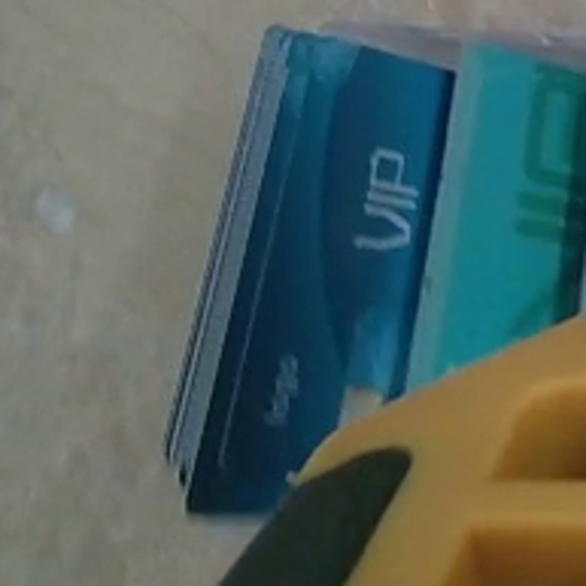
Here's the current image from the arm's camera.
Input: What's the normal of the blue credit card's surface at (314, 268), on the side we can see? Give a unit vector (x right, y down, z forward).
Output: [0.35, -0.04, -0.94]
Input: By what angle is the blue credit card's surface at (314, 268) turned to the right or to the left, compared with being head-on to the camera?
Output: Right by 21 degrees
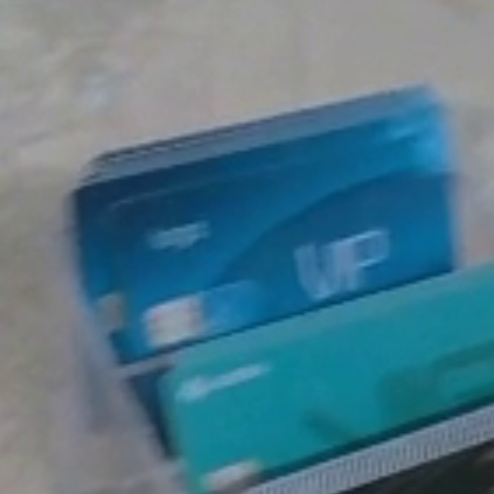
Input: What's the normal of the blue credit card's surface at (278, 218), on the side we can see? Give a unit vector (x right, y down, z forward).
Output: [0.47, 0.04, -0.88]
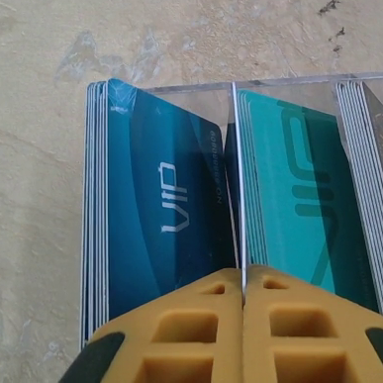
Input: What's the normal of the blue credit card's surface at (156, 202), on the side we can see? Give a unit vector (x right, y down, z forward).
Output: [0.68, -0.29, -0.67]
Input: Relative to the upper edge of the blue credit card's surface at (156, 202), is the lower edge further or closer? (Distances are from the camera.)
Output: Closer
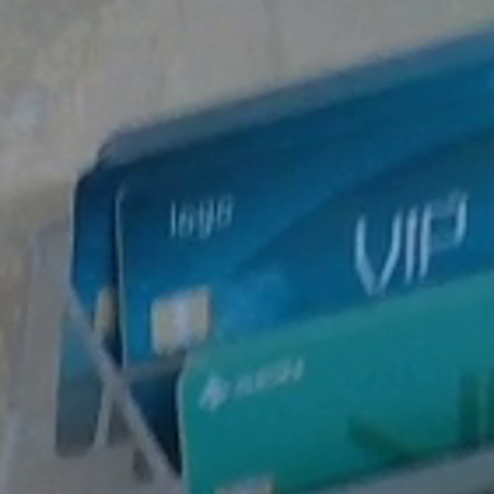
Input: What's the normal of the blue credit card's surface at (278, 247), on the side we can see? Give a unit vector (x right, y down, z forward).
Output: [0.59, 0.01, -0.81]
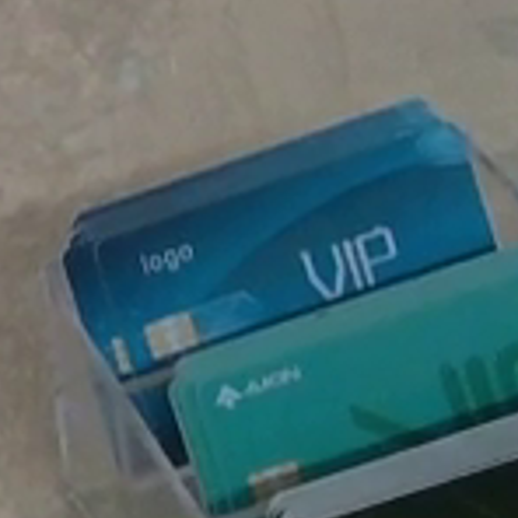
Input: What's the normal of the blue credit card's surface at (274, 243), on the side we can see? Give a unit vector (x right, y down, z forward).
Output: [0.49, 0.02, -0.87]
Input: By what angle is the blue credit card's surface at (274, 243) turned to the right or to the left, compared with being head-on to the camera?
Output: Right by 30 degrees
